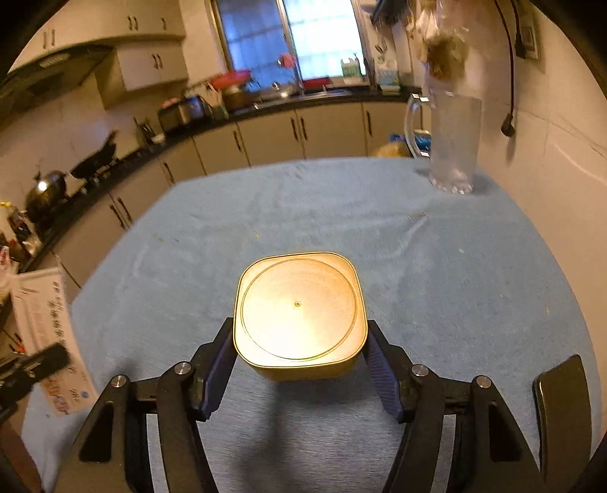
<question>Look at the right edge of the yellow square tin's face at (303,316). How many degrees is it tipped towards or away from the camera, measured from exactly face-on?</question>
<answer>6 deg towards.</answer>
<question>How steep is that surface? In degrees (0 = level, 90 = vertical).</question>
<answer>9 deg.</answer>
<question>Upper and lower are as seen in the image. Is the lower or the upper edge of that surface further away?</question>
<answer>Upper.</answer>
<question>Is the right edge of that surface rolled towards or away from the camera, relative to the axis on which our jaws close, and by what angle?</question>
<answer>6 deg towards.</answer>
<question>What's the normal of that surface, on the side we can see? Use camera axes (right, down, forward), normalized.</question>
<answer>x=-0.09, y=-0.66, z=-0.74</answer>
